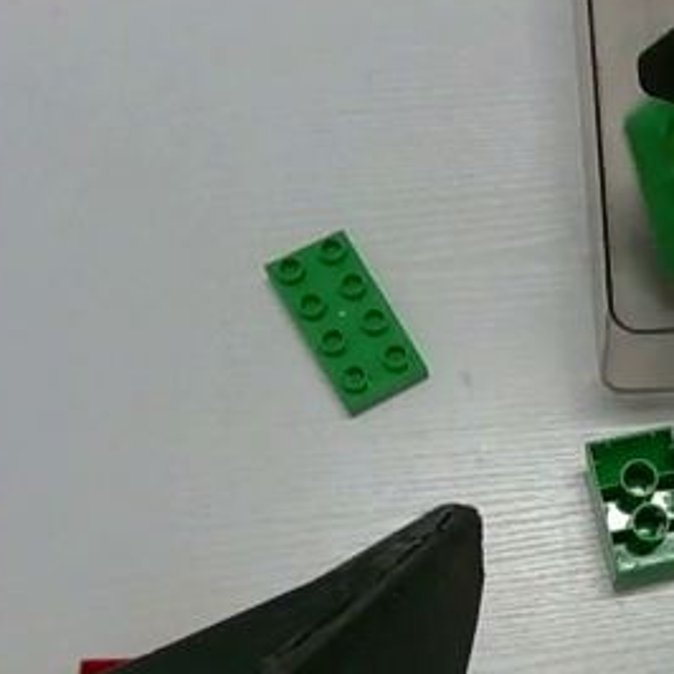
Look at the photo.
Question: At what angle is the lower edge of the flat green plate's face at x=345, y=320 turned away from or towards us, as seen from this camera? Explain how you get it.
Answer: Normal (right, down, forward): x=-0.15, y=-0.37, z=-0.92
Result: towards by 23°

